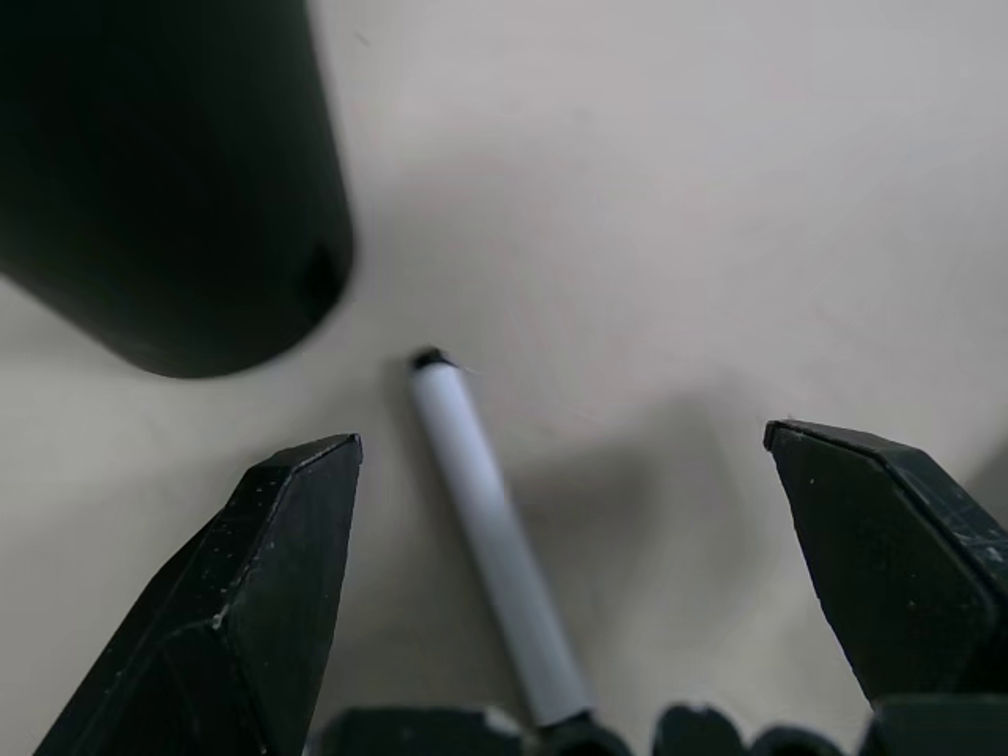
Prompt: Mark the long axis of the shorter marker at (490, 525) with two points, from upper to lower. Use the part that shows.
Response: (423, 350) and (564, 720)

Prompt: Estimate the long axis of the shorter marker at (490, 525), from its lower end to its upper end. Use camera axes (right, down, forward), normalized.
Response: (-0.36, -0.85, 0.39)

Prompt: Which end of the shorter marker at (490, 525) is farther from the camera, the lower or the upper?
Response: upper

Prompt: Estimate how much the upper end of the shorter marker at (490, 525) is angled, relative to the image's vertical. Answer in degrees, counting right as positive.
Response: -21

